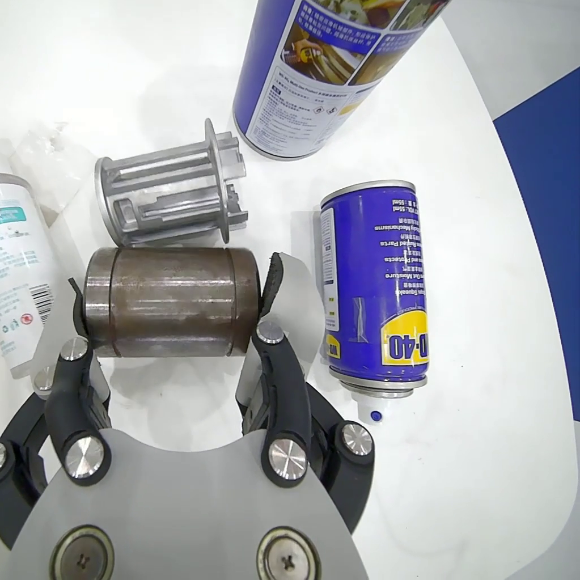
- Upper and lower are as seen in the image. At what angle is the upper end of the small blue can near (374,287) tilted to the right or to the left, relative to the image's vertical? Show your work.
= Ends: upper (364,182); lower (380,396)
Result: 4 deg to the left
